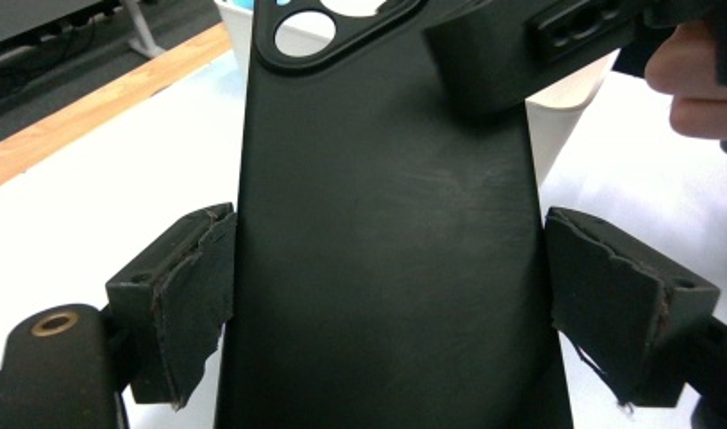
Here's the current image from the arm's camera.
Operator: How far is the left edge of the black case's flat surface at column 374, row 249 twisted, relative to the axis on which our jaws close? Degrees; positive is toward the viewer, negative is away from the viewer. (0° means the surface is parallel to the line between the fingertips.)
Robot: -1
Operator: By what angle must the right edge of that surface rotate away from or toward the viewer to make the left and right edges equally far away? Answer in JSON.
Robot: {"turn": "toward", "degrees": 2}
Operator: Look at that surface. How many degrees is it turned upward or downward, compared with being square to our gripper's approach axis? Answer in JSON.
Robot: {"direction": "up", "degrees": 33}
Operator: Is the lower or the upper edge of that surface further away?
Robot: the upper edge
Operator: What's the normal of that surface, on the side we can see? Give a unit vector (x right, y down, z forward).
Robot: [0.01, -0.27, -0.96]
